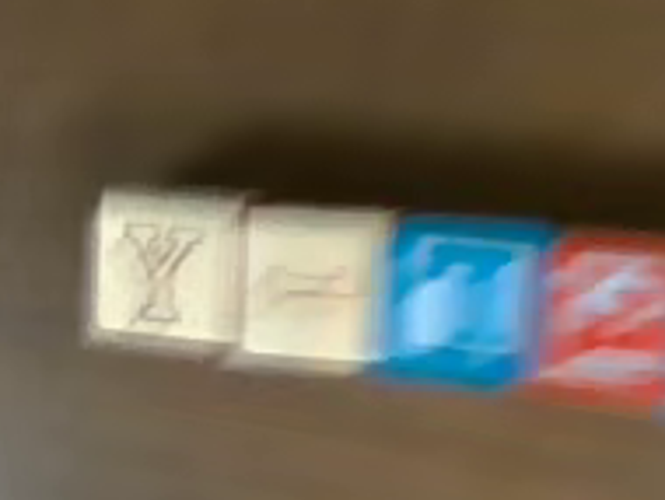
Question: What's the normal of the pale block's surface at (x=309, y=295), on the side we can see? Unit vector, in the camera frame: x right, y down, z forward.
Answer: [-0.20, 0.12, -0.97]

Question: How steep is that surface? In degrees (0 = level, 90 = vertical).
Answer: 3°

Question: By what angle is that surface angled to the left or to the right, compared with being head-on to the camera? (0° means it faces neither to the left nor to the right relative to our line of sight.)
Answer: left by 13°

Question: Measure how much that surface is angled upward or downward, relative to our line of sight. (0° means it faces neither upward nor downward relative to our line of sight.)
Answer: down by 9°

